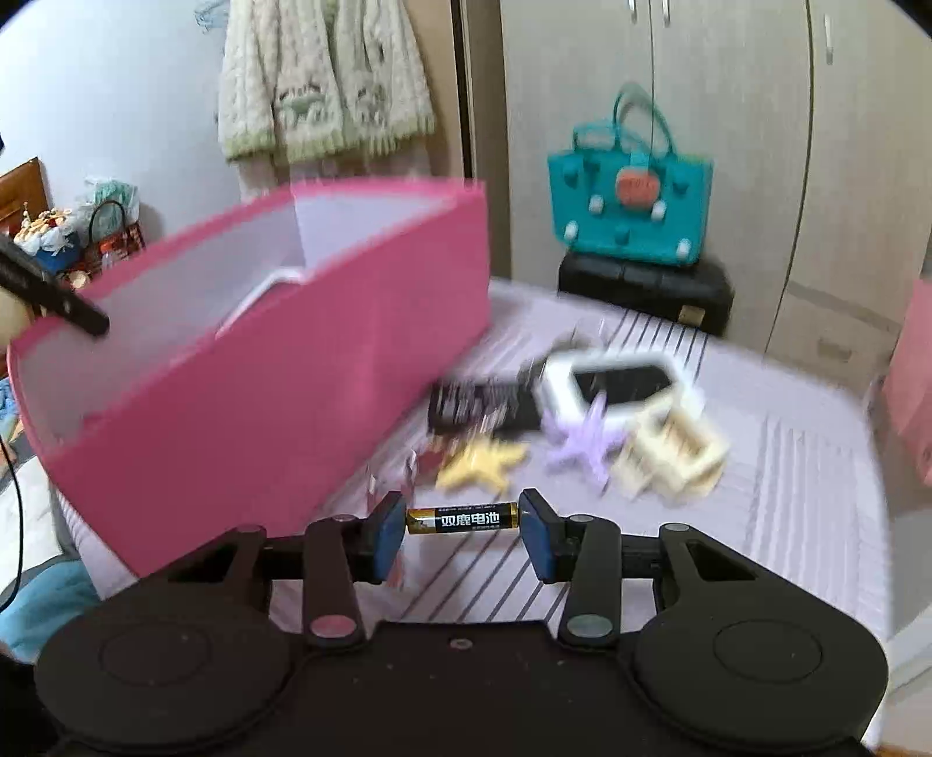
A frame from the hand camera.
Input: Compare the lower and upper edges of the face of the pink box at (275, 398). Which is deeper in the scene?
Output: Lower
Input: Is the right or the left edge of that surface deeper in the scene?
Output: Right
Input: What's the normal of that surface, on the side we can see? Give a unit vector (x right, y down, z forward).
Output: (0.87, 0.28, -0.40)
